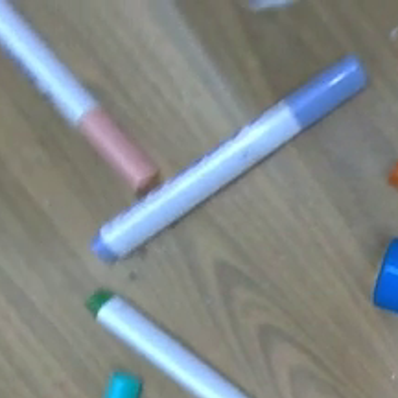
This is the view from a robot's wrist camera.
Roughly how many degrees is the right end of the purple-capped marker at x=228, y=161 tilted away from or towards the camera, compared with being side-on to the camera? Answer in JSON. {"direction": "towards", "degrees": 5}
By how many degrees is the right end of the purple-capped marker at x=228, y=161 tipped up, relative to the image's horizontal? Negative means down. 35
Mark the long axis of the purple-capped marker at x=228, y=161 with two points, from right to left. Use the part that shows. x=363, y=68 and x=95, y=254
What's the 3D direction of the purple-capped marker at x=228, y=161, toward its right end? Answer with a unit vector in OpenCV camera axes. [0.81, -0.57, -0.14]
